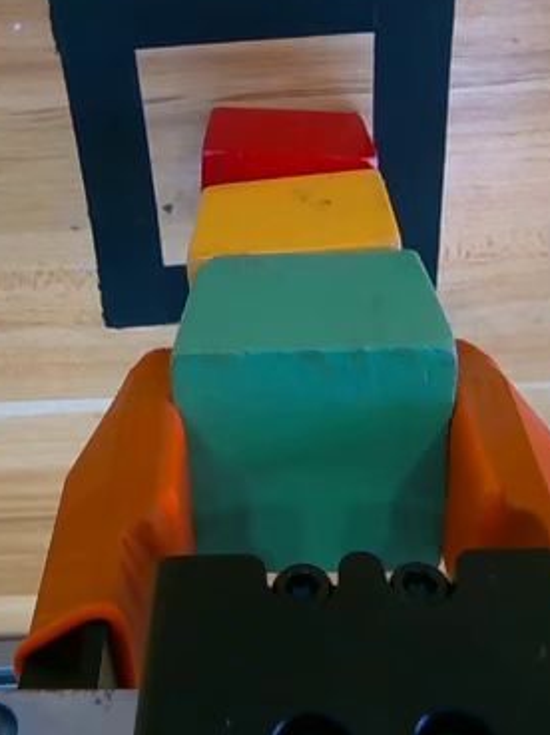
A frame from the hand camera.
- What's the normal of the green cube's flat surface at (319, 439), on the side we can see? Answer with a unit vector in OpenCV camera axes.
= x=-0.02, y=0.47, z=-0.88
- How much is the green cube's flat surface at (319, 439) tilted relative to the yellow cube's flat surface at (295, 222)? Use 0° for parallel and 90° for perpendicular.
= 83 deg
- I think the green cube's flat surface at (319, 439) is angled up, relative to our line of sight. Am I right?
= No
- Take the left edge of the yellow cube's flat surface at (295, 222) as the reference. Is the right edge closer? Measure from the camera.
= Yes
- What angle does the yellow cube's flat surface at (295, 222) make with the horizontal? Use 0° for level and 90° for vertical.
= 87 deg
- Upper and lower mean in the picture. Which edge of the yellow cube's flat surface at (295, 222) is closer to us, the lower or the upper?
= Lower
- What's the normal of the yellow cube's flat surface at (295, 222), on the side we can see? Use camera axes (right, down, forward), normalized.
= x=-0.10, y=-0.81, z=-0.58
